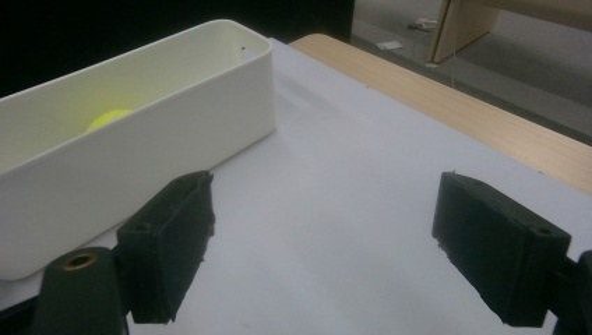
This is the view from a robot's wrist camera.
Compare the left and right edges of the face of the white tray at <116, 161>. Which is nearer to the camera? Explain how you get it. Normal (right, down, forward): (0.64, 0.57, -0.51)
Result: The left edge
